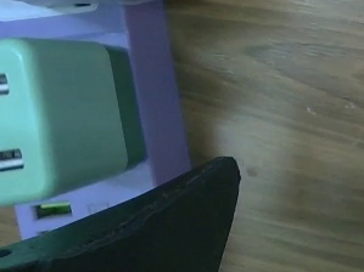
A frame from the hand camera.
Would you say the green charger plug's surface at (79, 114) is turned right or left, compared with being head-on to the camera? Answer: Right.
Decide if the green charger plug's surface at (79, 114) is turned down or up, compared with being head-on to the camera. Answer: Up.
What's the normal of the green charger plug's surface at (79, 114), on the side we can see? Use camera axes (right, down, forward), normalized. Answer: [0.90, -0.11, -0.42]
